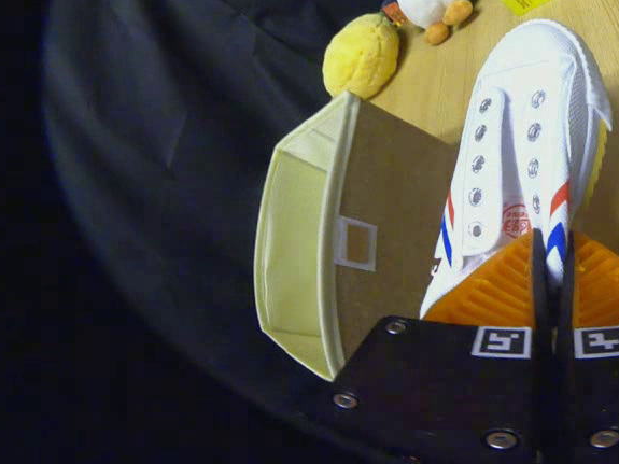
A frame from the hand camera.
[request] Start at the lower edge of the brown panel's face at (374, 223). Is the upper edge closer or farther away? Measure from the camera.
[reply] Farther away
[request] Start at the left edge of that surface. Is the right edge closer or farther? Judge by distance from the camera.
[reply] Farther
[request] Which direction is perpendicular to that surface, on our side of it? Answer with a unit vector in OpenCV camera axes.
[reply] x=0.36, y=-0.08, z=-0.93
